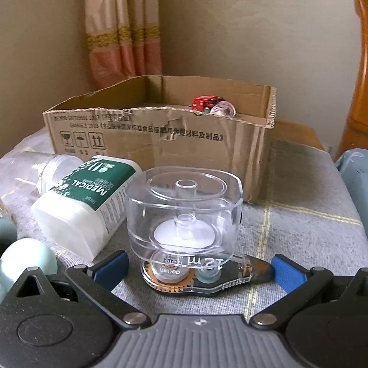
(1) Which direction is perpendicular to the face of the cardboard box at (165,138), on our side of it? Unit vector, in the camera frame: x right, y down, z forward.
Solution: (-0.34, 0.52, -0.78)
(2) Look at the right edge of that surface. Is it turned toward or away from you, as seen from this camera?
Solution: toward
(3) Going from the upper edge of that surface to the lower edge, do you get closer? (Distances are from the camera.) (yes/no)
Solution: no
